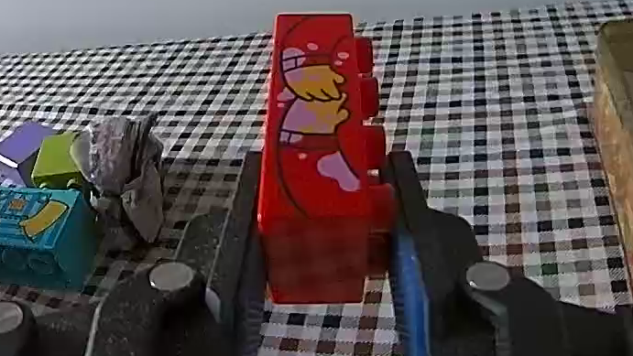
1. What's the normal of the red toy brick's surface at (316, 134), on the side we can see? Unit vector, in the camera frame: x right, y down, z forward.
x=-0.02, y=-0.67, z=-0.75
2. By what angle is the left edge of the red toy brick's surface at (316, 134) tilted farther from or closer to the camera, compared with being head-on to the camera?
farther from the camera by 2°
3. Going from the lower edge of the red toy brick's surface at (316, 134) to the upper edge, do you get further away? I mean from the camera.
yes
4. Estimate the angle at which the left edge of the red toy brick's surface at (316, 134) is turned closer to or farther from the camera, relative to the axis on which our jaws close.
farther from the camera by 1°
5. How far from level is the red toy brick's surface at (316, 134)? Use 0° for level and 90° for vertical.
11°
